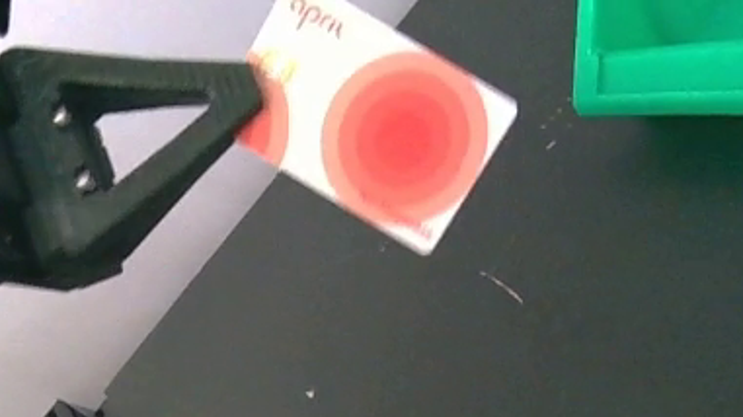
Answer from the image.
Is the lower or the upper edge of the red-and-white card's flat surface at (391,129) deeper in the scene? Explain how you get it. Normal (right, down, forward): [0.08, -0.18, -0.98]
Result: The upper edge
